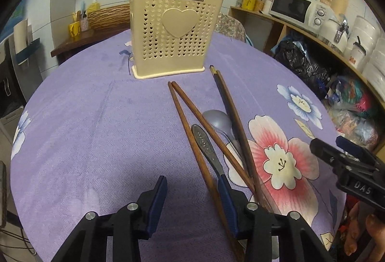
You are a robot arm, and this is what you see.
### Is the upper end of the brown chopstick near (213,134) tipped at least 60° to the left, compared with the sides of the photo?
Nope.

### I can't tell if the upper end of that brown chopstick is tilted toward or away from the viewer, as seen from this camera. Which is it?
Away.

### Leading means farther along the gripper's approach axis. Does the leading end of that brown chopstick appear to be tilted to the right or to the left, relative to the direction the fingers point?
Left.

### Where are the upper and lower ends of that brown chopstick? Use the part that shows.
(171,82) and (252,188)

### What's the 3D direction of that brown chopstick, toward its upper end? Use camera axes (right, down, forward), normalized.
(-0.49, -0.72, 0.49)

